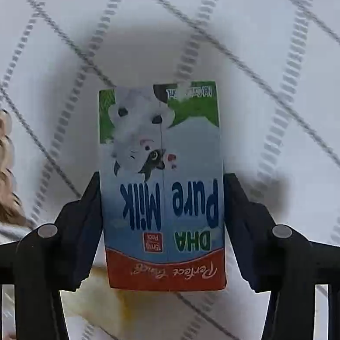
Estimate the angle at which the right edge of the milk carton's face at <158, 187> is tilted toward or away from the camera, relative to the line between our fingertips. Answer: 8 degrees toward
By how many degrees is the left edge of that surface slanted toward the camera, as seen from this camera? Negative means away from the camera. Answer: -9
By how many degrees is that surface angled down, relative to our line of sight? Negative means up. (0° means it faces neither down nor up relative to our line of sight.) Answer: 6
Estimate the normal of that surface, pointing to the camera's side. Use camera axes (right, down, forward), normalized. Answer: (-0.12, 0.04, -0.99)
